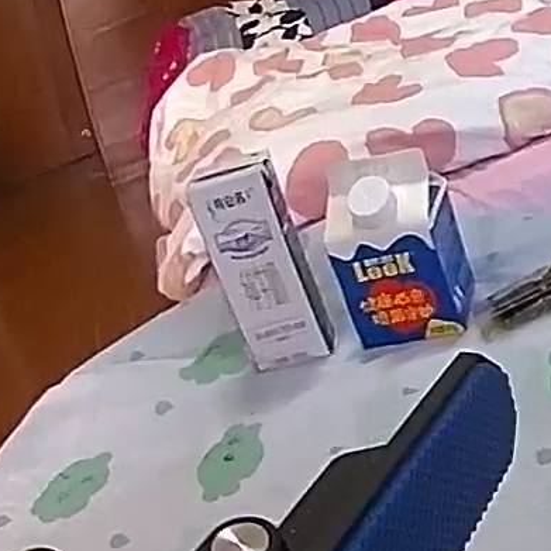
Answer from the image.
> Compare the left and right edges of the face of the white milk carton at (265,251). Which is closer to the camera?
right
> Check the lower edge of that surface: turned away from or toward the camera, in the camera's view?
away
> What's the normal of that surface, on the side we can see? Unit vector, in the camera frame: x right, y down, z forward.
x=-0.12, y=0.44, z=-0.89
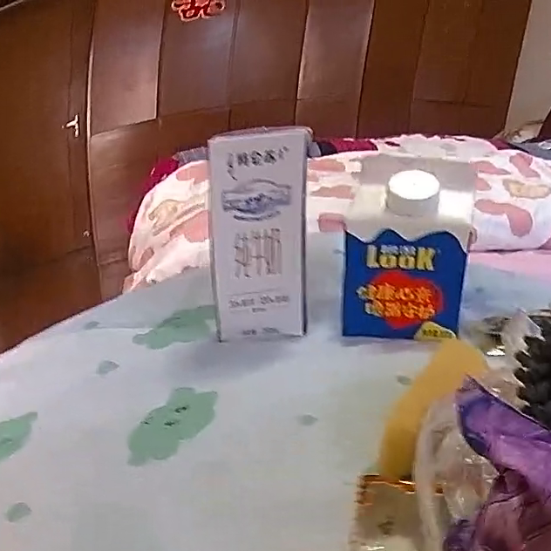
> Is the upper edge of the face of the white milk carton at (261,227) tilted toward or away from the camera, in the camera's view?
toward
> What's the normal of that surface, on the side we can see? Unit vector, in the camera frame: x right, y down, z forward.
x=-0.11, y=0.30, z=-0.95
